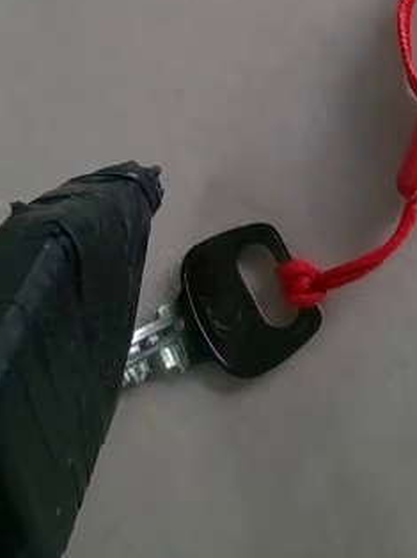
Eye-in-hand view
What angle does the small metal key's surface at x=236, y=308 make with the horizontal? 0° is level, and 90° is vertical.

4 degrees

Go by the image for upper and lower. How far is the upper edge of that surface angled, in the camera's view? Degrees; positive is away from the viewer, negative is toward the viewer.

2

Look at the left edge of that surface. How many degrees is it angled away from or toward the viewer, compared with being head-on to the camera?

6 degrees away from the viewer

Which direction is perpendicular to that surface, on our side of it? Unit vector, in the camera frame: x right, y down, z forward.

(-0.14, -0.07, -0.99)

